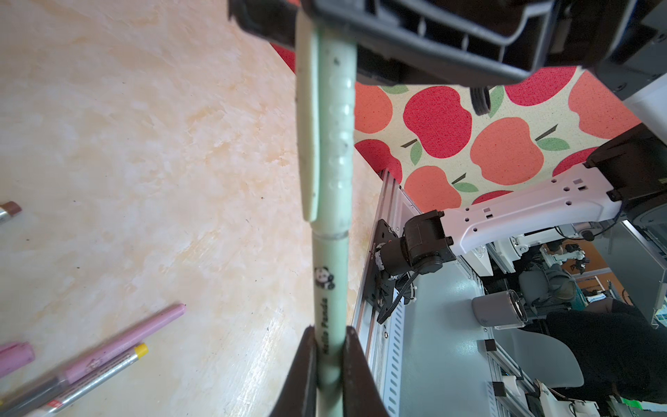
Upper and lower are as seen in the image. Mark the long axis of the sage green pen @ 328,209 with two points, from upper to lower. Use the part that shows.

323,9 and 332,416

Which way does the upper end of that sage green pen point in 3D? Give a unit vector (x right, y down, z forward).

(-0.02, -0.95, -0.30)

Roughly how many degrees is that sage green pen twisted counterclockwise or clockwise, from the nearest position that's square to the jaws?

counterclockwise by 1 degree

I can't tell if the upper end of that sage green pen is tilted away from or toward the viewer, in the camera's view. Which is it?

toward the viewer

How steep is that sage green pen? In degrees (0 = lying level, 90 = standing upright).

35 degrees

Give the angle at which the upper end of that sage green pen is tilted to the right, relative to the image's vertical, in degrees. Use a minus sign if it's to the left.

-1

